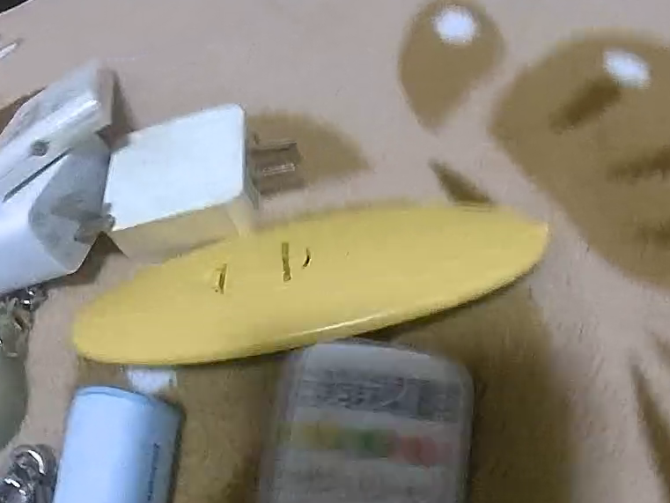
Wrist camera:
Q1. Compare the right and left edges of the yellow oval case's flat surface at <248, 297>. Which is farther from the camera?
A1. left

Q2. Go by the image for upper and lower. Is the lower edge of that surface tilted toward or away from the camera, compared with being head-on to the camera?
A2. toward

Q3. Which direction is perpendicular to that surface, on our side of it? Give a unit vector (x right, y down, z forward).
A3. [-0.19, -0.65, -0.74]

